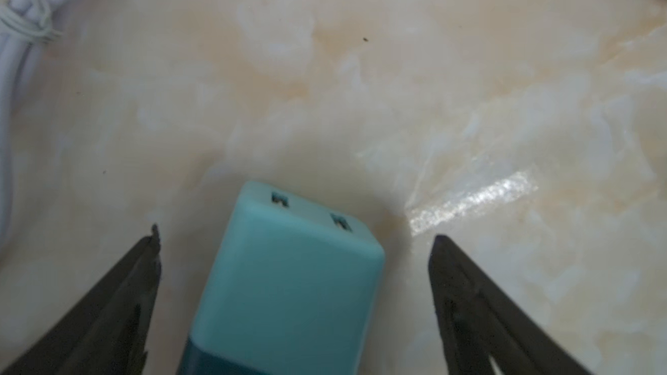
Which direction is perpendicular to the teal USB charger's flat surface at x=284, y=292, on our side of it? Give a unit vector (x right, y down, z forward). x=0.20, y=0.16, z=-0.97
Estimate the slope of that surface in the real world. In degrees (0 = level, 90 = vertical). 7°.
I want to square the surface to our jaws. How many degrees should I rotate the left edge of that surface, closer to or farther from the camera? Turn it 6° farther from the camera.
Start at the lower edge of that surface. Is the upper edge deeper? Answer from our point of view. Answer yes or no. No.
